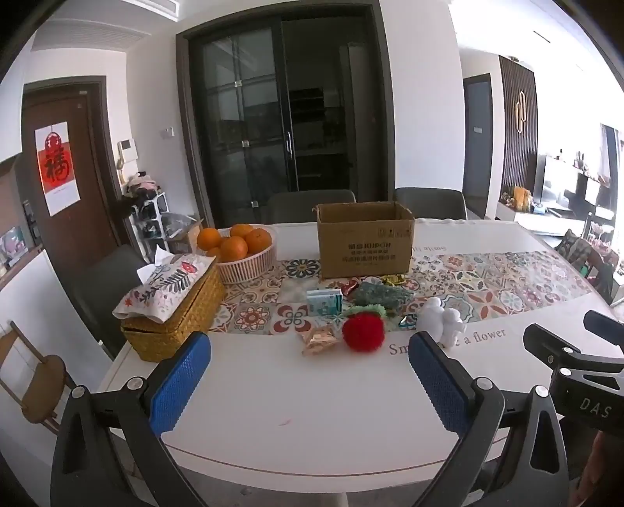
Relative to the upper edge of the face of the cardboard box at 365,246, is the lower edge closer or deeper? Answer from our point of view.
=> Deeper
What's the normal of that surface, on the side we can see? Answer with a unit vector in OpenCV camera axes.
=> [-0.01, 0.51, -0.86]
